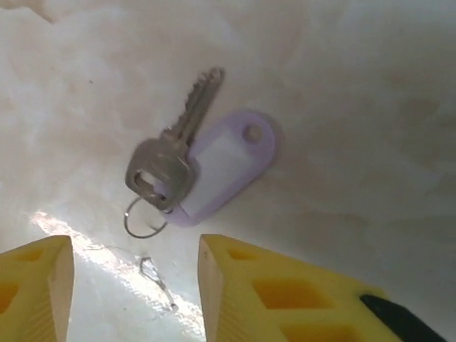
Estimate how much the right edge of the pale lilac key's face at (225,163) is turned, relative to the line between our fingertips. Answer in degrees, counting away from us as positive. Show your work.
Normal (right, down, forward): [-0.19, 0.09, -0.98]
Line between the fingertips: [0.97, -0.02, 0.23]
Result: -25
